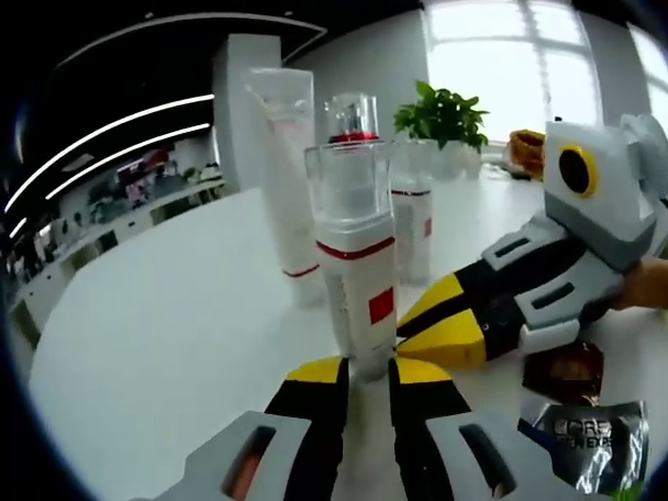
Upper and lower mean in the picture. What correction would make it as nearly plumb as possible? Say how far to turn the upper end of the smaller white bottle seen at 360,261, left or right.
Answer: turn it left by 1 deg
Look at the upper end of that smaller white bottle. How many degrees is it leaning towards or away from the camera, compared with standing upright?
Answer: away from the camera by 3 deg
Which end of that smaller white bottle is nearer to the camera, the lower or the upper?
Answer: the upper end
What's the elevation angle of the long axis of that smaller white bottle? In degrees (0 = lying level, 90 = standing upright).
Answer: 86 deg
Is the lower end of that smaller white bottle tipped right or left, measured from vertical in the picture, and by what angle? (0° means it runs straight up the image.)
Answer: right by 4 deg
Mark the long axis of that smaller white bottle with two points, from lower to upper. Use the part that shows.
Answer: 369,379 and 351,142
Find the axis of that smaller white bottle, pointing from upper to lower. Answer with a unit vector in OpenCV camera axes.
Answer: [0.11, 0.92, 0.37]
